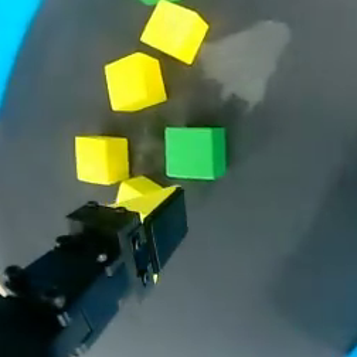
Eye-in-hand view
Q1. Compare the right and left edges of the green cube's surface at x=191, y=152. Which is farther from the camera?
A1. left

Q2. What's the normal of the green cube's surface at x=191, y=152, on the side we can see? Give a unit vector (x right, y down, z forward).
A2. [-0.41, 0.20, -0.89]

